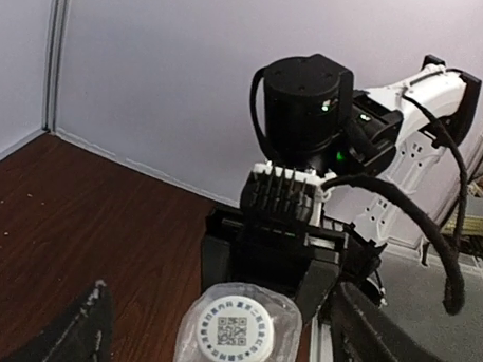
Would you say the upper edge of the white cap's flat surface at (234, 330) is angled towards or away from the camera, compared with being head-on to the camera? Away
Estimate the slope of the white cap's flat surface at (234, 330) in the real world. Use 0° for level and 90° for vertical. 31 degrees
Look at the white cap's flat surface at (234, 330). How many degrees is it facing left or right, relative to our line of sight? Left by 7 degrees
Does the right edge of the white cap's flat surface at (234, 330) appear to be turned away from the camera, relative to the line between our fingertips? Nope
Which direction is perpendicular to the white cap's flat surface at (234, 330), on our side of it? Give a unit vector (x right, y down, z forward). x=-0.10, y=-0.56, z=-0.82
